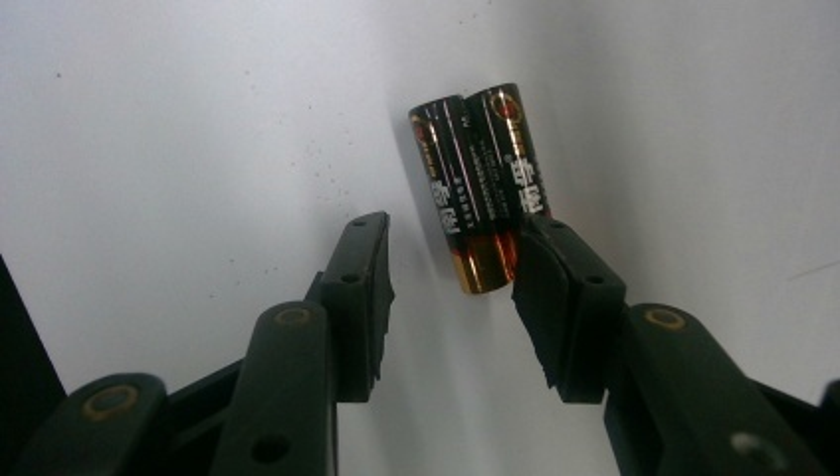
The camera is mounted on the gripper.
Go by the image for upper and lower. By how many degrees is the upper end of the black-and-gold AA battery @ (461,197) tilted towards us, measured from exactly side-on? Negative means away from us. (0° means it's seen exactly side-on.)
6
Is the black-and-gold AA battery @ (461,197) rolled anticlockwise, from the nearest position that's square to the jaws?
Yes
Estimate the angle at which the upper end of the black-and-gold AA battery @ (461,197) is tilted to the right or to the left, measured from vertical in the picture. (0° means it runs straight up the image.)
16° left
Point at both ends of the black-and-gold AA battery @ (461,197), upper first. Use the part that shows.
(434,101) and (487,291)
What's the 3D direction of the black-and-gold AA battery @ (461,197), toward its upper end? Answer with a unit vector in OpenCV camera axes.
x=-0.28, y=-0.95, z=-0.16
